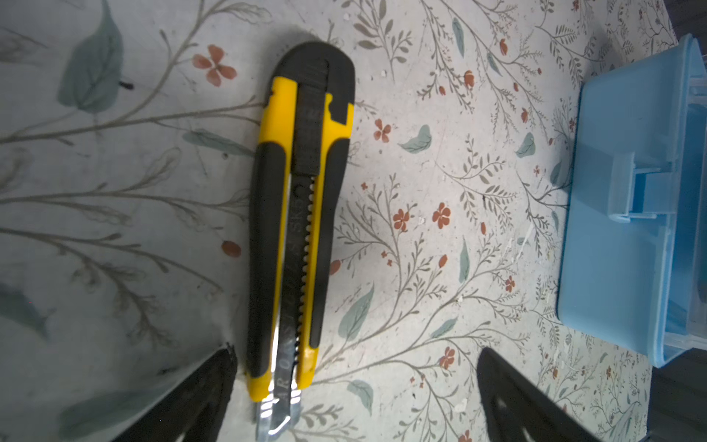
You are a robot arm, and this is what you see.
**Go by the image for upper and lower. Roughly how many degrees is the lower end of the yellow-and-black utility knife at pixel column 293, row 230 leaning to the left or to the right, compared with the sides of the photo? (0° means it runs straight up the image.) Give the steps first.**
Ends: lower column 274, row 440; upper column 311, row 39
Result: Left by 5 deg.

